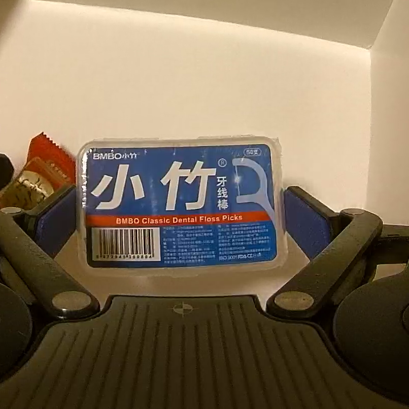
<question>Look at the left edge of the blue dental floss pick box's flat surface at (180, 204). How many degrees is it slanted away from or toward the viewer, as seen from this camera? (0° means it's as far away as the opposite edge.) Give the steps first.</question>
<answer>Normal (right, down, forward): (0.09, -0.07, -0.99)
Result: 2 degrees toward the viewer.</answer>
